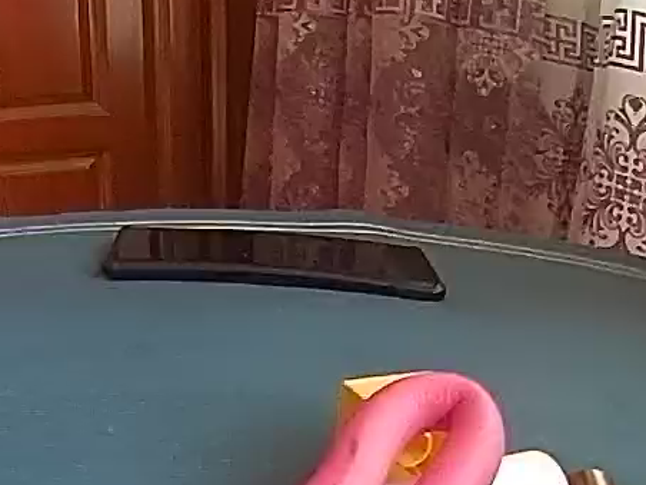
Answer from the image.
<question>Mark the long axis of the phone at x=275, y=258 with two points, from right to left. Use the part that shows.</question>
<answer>x=446, y=279 and x=102, y=250</answer>
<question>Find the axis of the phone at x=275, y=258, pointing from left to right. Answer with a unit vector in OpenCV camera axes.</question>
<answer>x=0.99, y=0.09, z=0.06</answer>
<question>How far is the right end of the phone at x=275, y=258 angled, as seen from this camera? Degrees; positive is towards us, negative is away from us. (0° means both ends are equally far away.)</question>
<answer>-1</answer>
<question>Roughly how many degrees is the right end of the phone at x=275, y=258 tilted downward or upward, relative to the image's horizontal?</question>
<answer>5 deg down.</answer>
